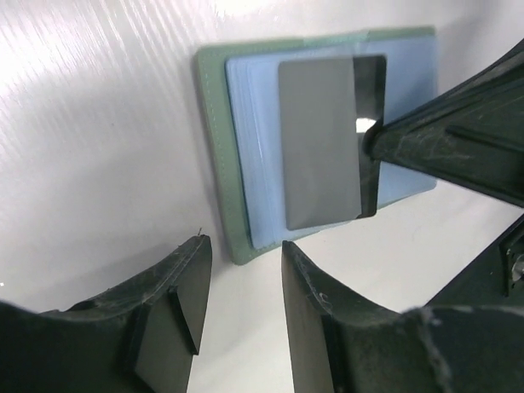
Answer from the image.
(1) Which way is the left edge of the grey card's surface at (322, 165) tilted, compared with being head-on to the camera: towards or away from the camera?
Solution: Towards
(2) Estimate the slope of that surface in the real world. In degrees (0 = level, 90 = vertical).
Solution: 9 deg
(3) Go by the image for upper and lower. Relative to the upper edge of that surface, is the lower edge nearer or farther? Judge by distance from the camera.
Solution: Farther
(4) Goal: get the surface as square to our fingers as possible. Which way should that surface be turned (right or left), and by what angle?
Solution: Turn it 24 deg left
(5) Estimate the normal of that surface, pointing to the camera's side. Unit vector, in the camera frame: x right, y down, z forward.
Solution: (0.37, 0.29, -0.88)
